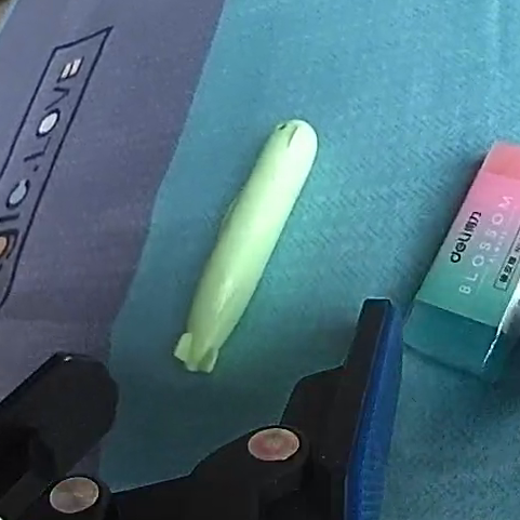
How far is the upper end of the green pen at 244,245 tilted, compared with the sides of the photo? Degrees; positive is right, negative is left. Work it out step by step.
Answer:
Ends: upper 304,122; lower 188,369
Result: 25
